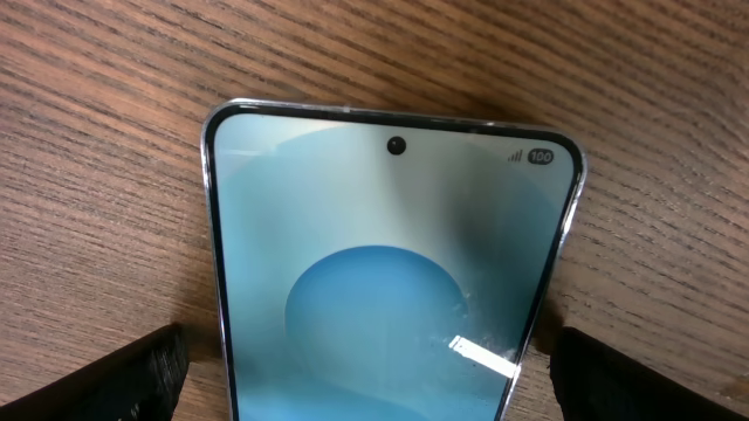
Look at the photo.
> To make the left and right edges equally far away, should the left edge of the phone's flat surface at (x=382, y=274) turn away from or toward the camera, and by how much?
Turn it away from the camera by 2°
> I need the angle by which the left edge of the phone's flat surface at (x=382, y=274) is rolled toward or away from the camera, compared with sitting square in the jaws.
Toward by 1°
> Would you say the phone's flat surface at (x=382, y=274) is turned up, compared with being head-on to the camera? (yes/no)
No
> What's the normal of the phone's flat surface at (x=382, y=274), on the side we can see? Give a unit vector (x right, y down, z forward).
x=0.01, y=0.41, z=-0.91
